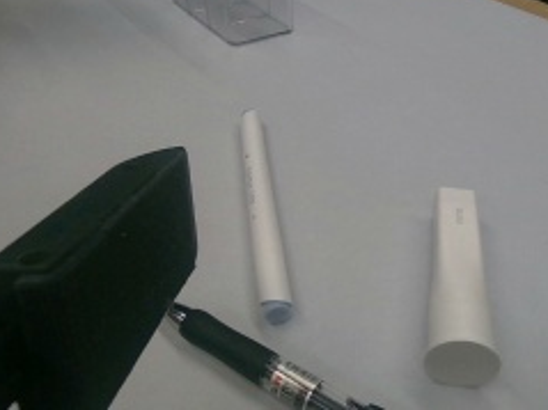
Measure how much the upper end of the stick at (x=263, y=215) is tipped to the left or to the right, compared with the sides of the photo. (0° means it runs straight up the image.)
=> To the left by 7°.
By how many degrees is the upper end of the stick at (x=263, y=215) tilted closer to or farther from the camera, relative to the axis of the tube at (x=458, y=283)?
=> Farther from the camera by 3°.
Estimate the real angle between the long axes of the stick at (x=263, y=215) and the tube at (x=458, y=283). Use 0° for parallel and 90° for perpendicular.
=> 22°.
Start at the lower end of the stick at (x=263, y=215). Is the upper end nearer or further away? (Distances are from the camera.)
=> Further away.
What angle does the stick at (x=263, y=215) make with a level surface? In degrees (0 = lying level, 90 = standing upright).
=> 0°.
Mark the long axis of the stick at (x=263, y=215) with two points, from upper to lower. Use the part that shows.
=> (x=249, y=110) and (x=277, y=325)
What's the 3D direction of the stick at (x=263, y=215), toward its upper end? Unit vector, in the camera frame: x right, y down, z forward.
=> x=-0.11, y=-0.66, z=0.74
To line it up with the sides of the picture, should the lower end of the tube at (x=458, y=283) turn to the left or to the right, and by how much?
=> Turn it to the left by 2°.
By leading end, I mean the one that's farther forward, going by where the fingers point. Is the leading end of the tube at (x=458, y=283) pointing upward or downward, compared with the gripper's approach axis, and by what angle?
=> Upward by 14°.
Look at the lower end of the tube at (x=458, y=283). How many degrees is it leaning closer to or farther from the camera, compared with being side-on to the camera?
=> Closer to the camera by 44°.
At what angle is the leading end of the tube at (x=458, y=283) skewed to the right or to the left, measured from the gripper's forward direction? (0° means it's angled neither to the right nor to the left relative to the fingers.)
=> To the right by 8°.
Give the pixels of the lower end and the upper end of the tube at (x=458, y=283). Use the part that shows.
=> (x=462, y=387) and (x=455, y=188)
